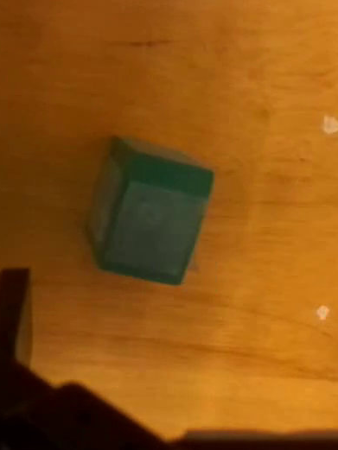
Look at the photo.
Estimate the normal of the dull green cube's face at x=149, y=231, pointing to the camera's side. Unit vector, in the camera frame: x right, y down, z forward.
(0.18, 0.26, -0.95)
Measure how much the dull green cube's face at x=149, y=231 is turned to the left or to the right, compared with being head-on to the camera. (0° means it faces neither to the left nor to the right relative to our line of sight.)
Right by 9°
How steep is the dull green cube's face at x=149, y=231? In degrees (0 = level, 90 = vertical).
3°
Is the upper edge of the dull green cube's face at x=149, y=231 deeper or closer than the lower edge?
Closer
